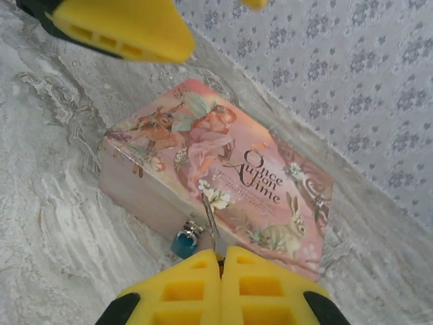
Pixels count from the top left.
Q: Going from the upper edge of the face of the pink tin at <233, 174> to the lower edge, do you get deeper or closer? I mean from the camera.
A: closer
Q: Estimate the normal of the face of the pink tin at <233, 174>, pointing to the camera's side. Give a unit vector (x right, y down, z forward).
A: [0.41, -0.60, -0.69]
